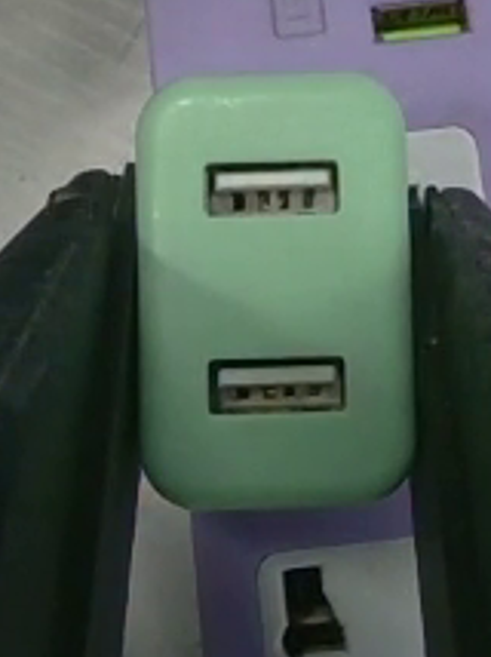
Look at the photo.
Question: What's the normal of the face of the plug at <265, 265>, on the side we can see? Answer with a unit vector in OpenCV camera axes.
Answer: (-0.04, -0.02, -1.00)

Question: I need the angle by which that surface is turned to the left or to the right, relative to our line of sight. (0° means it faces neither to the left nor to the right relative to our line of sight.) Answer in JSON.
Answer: {"direction": "left", "degrees": 1}

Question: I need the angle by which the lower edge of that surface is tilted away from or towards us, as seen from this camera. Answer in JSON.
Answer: {"direction": "towards", "degrees": 4}

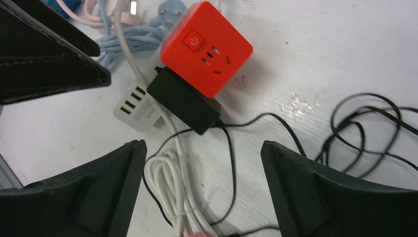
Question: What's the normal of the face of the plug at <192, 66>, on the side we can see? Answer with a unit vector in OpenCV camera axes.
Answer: (0.18, 0.43, -0.89)

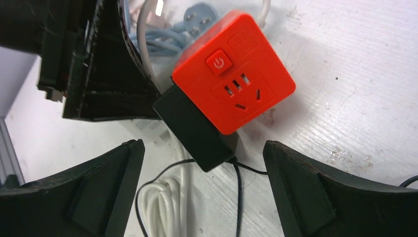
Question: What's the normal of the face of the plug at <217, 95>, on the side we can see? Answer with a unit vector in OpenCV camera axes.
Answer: (0.03, 0.44, -0.90)

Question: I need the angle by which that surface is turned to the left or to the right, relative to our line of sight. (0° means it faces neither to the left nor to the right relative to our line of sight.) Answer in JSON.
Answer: {"direction": "right", "degrees": 4}

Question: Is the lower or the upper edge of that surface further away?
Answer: Lower

